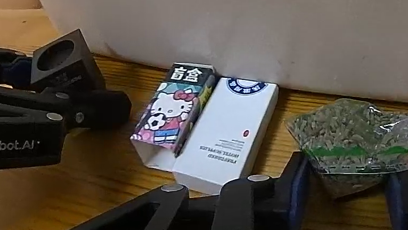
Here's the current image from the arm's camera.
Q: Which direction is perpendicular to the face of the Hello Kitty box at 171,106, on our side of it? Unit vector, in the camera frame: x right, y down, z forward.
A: x=-0.22, y=-0.63, z=-0.74
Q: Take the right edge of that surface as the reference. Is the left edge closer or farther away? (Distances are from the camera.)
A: Farther away
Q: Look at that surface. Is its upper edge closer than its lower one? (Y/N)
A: N
